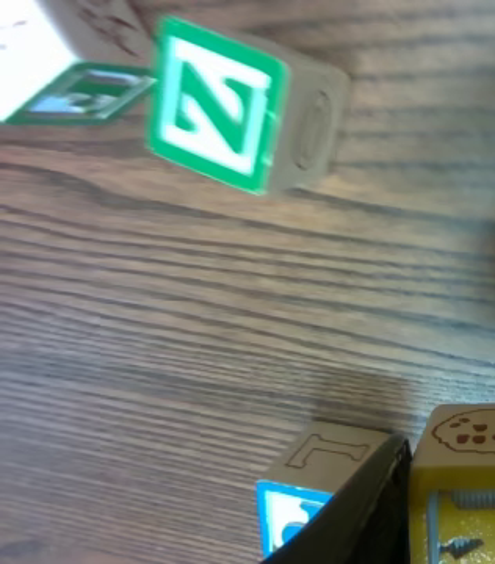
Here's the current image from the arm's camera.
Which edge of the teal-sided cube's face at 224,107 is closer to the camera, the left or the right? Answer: right
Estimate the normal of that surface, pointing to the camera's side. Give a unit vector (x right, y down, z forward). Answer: (-0.56, 0.30, -0.77)
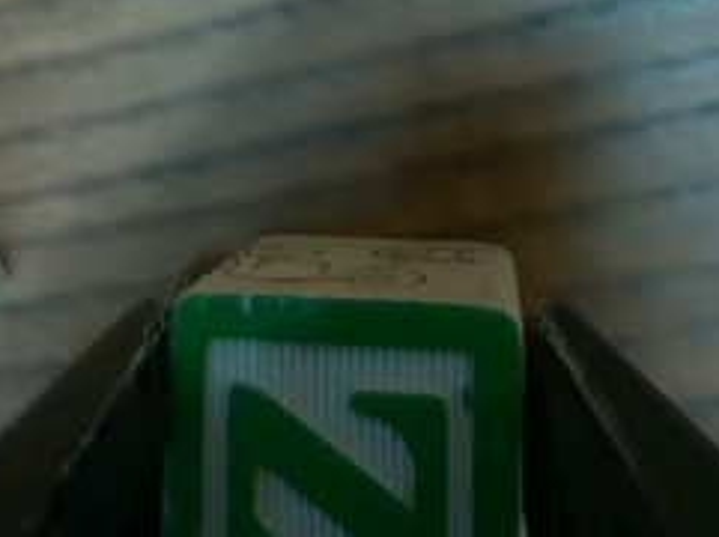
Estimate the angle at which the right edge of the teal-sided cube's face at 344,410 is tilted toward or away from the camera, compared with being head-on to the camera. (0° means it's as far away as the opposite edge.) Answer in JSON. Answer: {"direction": "toward", "degrees": 5}
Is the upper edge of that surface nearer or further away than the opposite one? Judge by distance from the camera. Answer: nearer
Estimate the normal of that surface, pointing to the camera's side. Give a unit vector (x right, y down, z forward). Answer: (-0.07, 0.18, -0.98)
